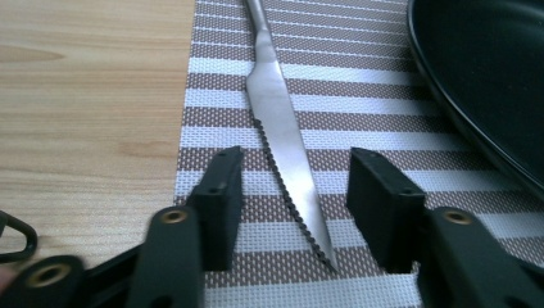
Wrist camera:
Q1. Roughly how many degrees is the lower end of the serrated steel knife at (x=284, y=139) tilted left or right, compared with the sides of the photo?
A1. 15° right

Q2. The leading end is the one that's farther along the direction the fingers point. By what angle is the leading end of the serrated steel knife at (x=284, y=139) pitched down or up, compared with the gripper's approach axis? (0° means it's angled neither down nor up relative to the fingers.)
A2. 44° up

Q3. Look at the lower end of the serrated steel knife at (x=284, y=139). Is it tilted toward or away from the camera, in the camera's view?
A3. Toward

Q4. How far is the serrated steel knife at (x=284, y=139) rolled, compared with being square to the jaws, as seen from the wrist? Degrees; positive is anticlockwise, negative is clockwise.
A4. 17

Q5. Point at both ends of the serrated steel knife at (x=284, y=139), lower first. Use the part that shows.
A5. (x=321, y=274) and (x=246, y=0)

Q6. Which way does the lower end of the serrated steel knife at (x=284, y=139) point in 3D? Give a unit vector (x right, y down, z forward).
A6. [0.21, 0.86, -0.46]

